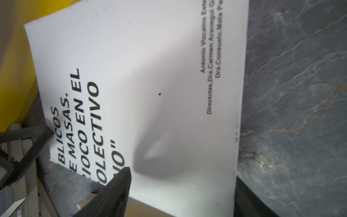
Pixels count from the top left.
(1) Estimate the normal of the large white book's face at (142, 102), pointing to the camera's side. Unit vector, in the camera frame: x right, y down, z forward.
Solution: (-0.41, 0.17, -0.90)
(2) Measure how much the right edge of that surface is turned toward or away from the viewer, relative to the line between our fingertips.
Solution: 24 deg toward
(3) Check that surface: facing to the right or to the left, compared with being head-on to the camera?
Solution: Left
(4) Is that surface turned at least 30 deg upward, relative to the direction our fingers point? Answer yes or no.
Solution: No
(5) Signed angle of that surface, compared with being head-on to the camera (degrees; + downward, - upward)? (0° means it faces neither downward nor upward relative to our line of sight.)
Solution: 10
